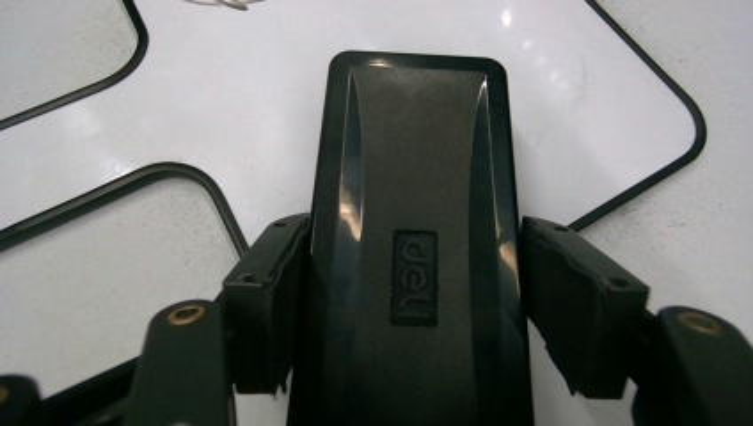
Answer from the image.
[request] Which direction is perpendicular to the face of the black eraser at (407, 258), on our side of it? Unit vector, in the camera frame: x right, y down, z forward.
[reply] x=-0.02, y=-0.31, z=-0.95
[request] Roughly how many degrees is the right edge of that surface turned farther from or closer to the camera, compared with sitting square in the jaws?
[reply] 2 degrees closer
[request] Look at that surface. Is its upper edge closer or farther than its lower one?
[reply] Farther
